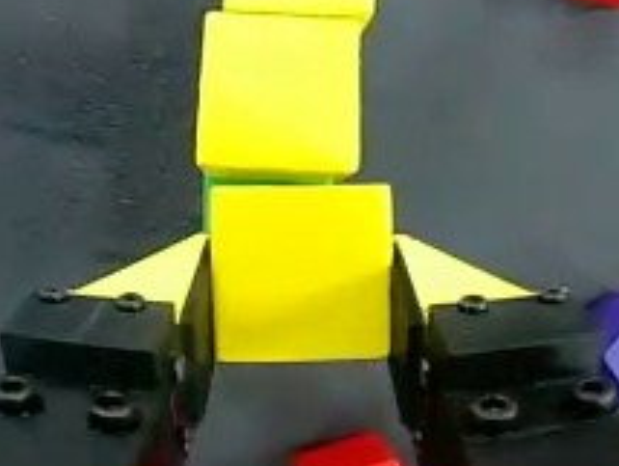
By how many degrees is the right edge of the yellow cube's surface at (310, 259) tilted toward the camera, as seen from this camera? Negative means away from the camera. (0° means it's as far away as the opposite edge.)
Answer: 0
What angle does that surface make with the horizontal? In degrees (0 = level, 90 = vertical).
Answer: 23°
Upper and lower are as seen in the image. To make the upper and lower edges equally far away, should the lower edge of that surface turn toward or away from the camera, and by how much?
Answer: turn it 19° away from the camera
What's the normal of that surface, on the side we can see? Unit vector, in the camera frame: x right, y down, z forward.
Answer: (0.00, -0.36, -0.93)
